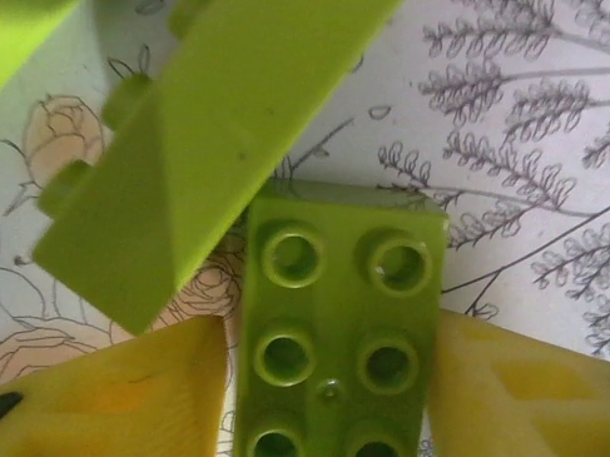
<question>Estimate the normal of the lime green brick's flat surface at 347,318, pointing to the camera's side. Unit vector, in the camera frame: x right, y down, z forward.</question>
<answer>x=-0.04, y=0.27, z=-0.96</answer>
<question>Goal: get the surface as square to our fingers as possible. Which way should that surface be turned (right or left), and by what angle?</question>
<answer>0 deg</answer>
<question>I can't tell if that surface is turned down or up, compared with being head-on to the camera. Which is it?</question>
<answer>down</answer>
